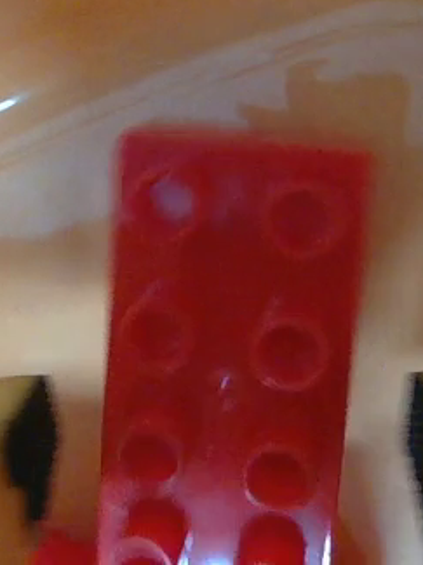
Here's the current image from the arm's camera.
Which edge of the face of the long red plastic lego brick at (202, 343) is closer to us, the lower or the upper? The upper edge
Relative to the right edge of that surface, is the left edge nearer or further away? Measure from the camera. Further away
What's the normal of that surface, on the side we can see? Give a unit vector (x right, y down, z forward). (-0.14, 0.24, -0.96)
